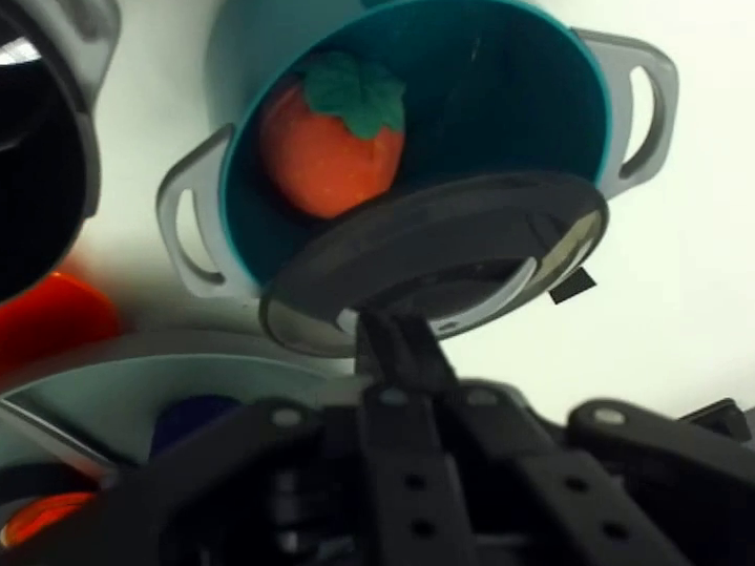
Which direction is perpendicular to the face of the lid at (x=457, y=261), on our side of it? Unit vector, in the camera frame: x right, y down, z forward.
(0.30, 0.80, -0.52)
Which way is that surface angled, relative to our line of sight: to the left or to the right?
right
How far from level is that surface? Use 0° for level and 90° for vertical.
13 degrees
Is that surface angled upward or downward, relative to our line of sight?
down
